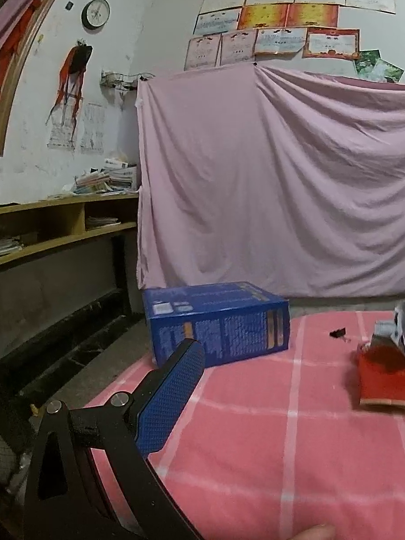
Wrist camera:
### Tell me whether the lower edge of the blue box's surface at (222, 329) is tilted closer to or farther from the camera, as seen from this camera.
Farther.

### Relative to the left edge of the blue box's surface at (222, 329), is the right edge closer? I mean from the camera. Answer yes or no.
No.

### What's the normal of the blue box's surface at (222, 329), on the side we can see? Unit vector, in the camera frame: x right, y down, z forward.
x=0.22, y=0.11, z=-0.97

